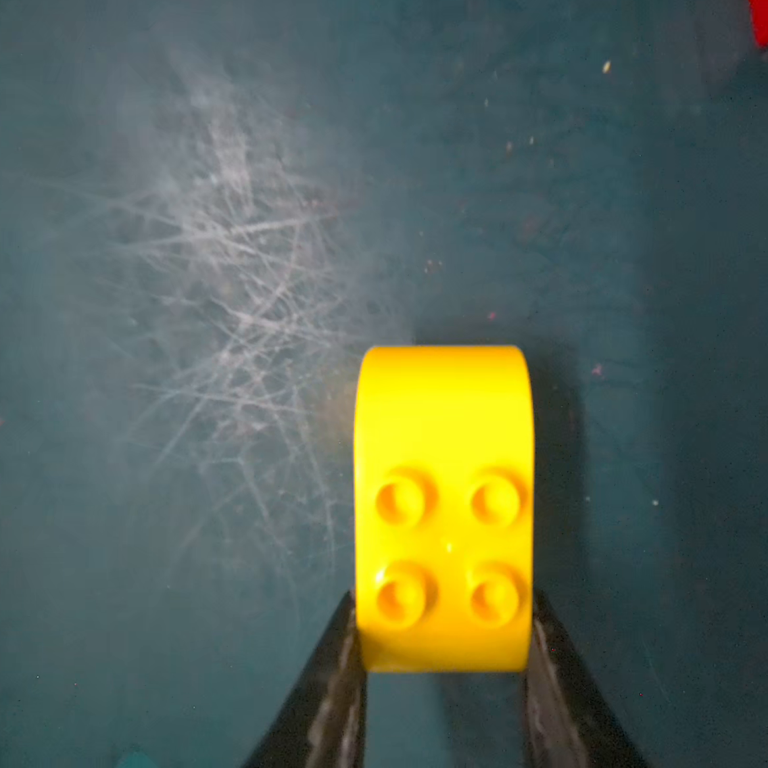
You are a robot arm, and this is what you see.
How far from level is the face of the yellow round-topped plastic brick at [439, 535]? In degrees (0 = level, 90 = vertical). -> 6 deg
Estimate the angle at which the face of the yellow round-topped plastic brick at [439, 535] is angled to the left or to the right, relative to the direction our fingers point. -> 1 deg to the right
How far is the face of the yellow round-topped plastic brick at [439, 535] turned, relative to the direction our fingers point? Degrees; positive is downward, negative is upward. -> -29
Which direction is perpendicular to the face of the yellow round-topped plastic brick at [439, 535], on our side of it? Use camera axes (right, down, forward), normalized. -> x=-0.09, y=-0.02, z=-1.00
